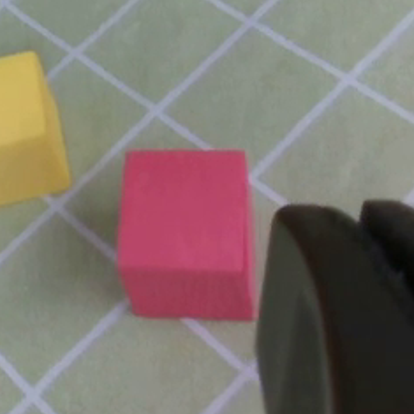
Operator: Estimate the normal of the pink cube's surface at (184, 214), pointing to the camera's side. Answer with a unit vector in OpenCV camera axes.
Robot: [-0.09, -0.43, -0.90]
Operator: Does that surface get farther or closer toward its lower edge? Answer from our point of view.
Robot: closer
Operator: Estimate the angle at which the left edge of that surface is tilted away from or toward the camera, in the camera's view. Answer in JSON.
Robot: {"direction": "away", "degrees": 7}
